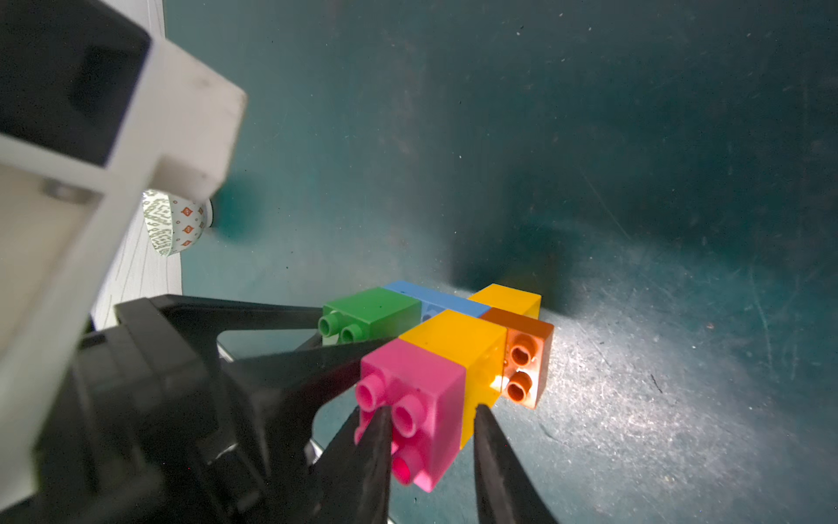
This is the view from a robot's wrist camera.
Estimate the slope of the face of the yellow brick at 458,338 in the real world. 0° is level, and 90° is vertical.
87 degrees
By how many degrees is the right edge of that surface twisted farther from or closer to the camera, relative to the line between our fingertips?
3 degrees farther
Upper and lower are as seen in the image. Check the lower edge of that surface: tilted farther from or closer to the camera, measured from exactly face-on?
closer
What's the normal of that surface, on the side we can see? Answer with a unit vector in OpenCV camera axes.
[0.05, -0.96, -0.27]
